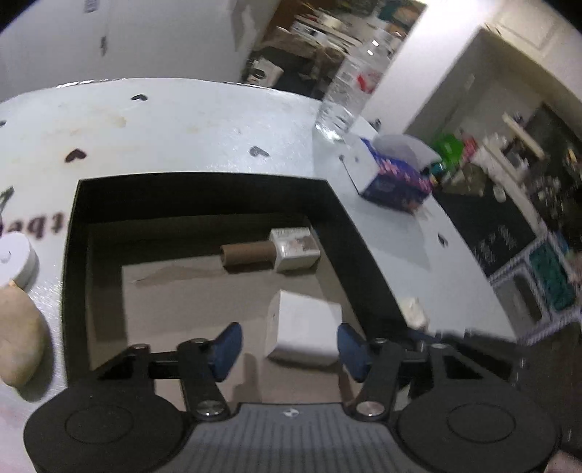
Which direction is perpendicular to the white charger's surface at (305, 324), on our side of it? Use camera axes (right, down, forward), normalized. (0.37, -0.63, -0.68)
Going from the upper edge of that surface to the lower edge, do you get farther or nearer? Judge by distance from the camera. nearer
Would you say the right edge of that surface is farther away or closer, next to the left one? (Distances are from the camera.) farther away
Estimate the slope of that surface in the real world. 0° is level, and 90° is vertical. 1°
